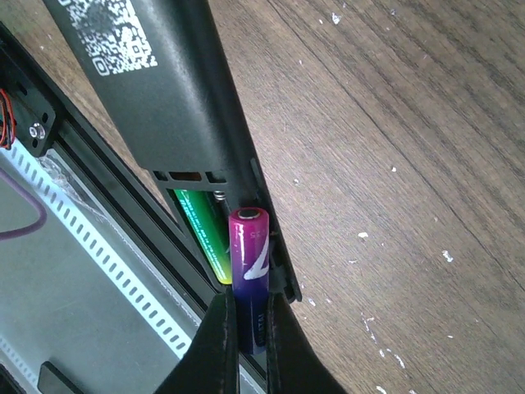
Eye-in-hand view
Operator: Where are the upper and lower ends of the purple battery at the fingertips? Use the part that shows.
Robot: (249,207) and (252,354)
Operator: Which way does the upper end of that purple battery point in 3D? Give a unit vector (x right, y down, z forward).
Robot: x=-0.01, y=-0.94, z=-0.33
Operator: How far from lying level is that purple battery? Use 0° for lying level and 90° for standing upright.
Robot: 1 degree
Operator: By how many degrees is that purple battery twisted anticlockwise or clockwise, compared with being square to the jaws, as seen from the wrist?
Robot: 0 degrees
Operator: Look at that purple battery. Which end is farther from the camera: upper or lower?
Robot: Lower
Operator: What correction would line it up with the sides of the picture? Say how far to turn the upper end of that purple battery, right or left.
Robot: Turn it right by 1 degree
